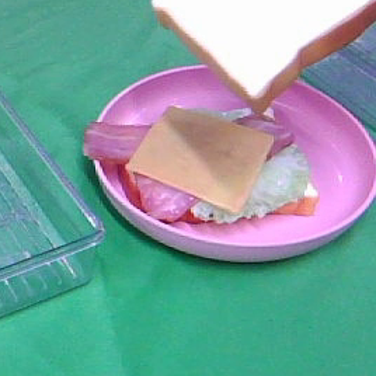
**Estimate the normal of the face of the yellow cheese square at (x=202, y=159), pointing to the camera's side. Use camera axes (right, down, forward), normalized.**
(0.09, -0.59, -0.80)

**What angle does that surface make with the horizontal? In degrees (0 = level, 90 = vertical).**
13 deg

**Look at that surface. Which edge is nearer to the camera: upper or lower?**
lower

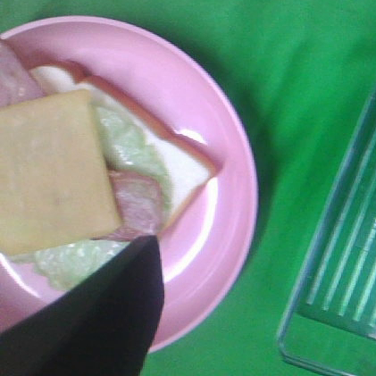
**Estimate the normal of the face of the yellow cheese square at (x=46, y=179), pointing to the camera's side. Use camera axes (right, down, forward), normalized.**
(-0.30, 0.23, -0.92)

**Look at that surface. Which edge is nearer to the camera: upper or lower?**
upper

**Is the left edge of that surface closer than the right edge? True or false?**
false

